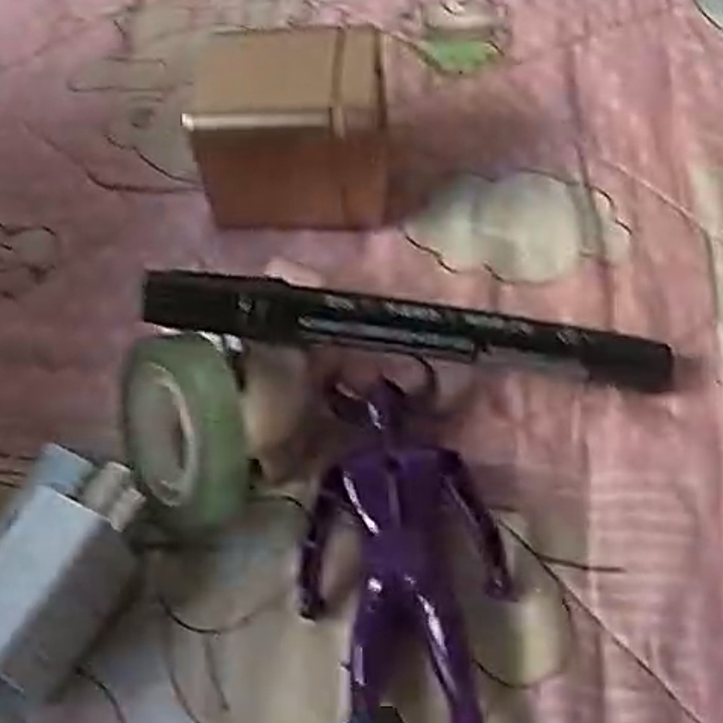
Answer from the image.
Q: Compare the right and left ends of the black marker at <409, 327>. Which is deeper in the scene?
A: right
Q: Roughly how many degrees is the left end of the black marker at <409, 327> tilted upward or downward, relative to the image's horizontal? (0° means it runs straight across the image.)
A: 7 degrees up
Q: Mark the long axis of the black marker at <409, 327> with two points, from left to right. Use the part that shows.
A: <141, 298> and <674, 366>
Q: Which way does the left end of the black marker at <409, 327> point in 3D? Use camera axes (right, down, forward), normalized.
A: [-0.98, -0.11, -0.15]
